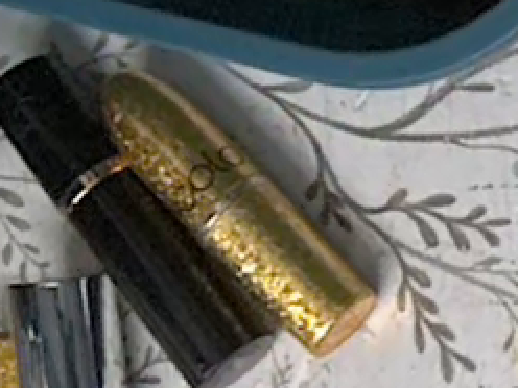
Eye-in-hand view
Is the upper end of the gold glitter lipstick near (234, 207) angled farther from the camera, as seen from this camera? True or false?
true
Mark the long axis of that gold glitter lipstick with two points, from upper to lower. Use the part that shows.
(102, 70) and (359, 336)
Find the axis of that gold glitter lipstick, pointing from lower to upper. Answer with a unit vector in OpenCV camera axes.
x=-0.66, y=-0.67, z=0.34
